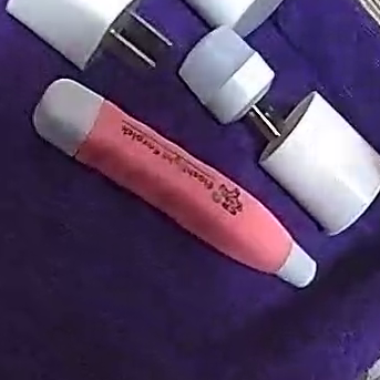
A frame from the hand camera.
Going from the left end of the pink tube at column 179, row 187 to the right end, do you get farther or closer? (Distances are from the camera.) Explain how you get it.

Ends: right column 309, row 283; left column 42, row 98
Axis, left to right (right, down, forward): (0.81, 0.53, 0.26)
Result: farther

